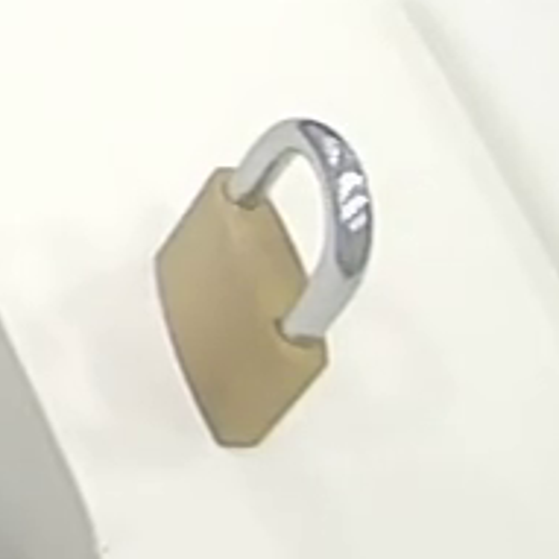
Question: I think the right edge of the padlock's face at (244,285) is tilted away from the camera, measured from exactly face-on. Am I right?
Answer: No.

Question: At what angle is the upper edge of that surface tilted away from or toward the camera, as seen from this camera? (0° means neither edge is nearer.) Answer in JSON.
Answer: {"direction": "away", "degrees": 3}

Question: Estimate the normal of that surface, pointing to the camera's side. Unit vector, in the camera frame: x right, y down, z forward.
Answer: (-0.84, -0.03, -0.54)

